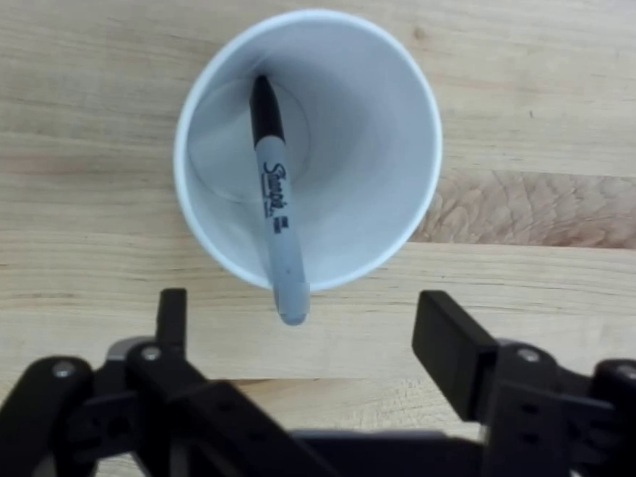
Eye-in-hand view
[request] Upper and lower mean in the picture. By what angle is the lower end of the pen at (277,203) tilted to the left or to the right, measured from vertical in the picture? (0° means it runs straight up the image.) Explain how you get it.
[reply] Ends: lower (294,325); upper (260,76)
Result: To the right by 8 degrees.
